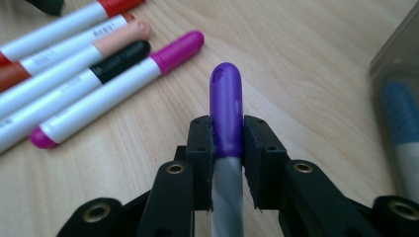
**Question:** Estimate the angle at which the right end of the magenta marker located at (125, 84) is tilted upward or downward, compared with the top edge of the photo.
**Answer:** 32° upward

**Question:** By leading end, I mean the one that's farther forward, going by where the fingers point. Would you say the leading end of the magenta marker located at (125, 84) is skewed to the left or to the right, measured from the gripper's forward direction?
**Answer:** To the right

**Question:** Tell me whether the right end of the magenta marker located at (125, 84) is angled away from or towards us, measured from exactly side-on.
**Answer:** Away from us

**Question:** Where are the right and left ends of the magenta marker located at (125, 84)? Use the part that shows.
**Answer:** (203, 35) and (33, 143)

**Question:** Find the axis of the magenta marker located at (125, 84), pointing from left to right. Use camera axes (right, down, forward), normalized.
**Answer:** (0.73, -0.60, 0.33)

